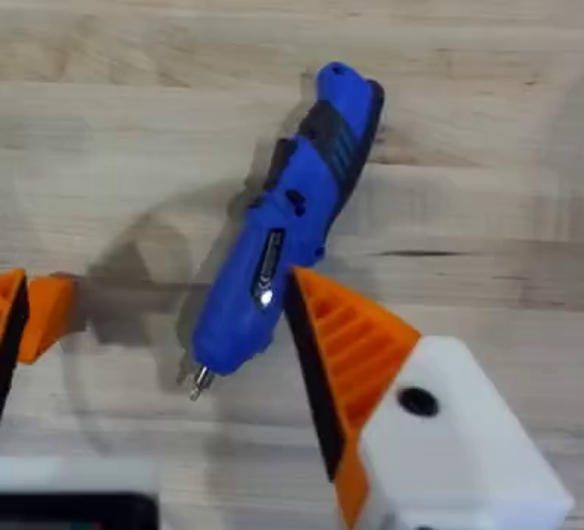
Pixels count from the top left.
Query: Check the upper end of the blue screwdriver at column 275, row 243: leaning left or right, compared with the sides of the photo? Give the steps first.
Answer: Ends: upper column 369, row 75; lower column 189, row 398
Result: right
